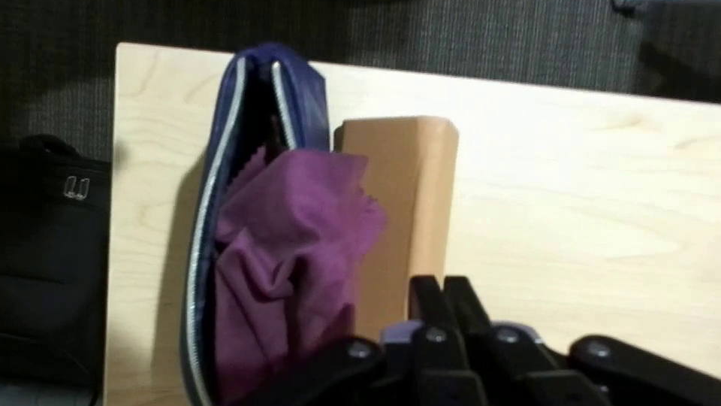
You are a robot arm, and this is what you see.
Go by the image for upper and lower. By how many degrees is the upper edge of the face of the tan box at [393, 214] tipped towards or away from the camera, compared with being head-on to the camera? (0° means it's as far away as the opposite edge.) 2 deg away
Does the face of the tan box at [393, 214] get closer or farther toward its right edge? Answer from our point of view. closer
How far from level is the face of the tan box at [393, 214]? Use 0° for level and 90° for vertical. 50 deg
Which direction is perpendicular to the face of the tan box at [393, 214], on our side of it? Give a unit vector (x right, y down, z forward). [-0.69, -0.04, -0.73]
